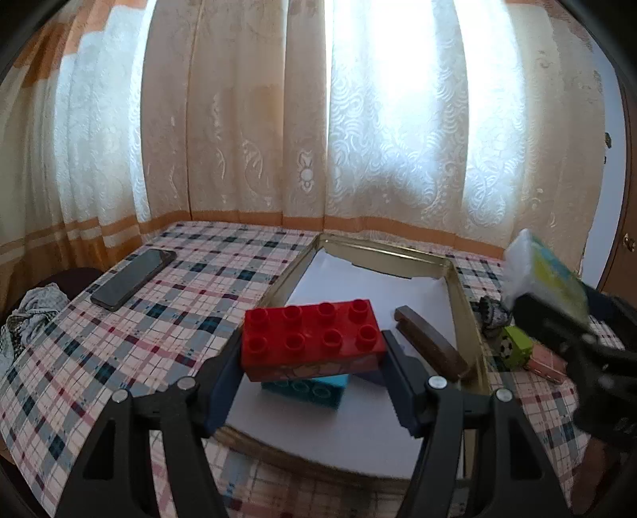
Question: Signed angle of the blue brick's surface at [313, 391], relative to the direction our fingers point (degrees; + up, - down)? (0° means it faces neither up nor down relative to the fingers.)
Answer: -12

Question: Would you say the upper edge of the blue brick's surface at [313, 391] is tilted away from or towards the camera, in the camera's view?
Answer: Towards

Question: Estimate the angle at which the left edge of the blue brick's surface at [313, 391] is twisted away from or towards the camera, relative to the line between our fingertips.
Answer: 16° away

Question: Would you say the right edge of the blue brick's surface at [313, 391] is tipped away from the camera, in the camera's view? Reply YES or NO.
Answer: NO

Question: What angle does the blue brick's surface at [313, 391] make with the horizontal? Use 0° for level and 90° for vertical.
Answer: 87°

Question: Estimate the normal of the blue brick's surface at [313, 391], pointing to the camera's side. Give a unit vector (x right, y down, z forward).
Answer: x=-0.25, y=0.39, z=-0.89

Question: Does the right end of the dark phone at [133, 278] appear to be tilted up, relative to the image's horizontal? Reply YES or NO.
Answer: YES

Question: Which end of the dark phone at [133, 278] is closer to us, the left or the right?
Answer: Left

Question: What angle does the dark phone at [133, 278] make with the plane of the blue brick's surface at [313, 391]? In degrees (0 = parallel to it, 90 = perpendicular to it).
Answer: 84°

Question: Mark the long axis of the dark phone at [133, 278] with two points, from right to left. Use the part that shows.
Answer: [172, 247] and [97, 310]

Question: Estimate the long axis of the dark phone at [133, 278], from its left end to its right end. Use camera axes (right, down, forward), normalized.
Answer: x=0.18, y=-0.46, z=0.87

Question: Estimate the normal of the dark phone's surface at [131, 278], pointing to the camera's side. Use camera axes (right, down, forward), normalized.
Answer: x=0.06, y=-0.87, z=-0.48

